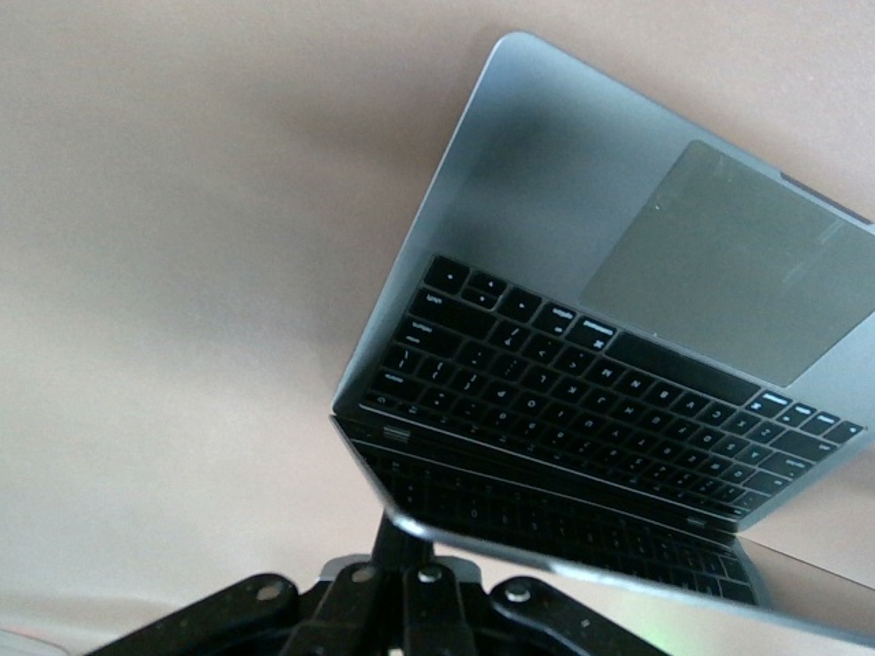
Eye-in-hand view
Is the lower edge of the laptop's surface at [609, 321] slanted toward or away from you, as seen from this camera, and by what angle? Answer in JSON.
{"direction": "away", "degrees": 38}
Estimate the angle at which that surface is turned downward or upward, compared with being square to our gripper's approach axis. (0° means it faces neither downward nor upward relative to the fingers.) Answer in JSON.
{"direction": "down", "degrees": 32}
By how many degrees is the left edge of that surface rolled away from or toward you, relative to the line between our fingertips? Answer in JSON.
{"direction": "none", "degrees": 0}
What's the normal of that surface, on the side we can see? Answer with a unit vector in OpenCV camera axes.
(0.00, 0.60, -0.80)
